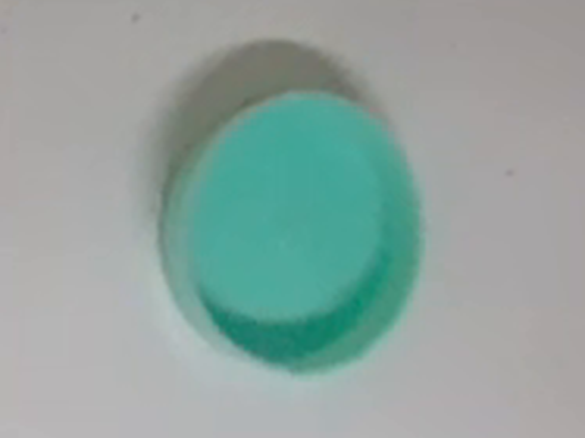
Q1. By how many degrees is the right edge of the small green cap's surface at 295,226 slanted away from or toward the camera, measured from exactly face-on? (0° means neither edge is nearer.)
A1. away by 20°

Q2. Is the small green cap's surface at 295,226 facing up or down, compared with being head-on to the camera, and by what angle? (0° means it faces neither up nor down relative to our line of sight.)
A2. down by 3°

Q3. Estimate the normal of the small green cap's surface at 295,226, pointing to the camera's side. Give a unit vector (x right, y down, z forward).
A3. x=0.34, y=0.05, z=-0.94

